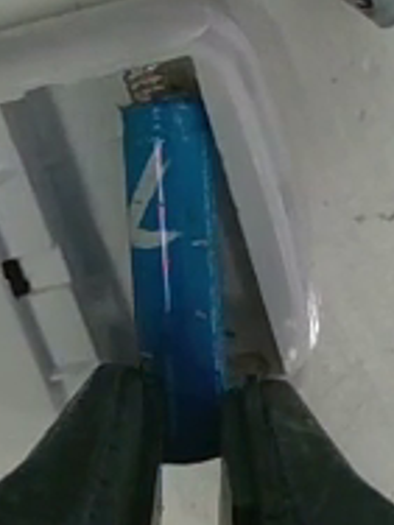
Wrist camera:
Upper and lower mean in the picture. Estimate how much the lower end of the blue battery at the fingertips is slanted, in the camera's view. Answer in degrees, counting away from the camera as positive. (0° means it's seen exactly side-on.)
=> 12
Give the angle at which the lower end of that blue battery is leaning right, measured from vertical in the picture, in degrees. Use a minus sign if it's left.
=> 5
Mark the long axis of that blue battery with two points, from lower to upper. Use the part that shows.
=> (194,460) and (164,96)
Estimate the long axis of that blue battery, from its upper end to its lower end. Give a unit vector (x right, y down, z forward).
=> x=0.08, y=0.98, z=0.20
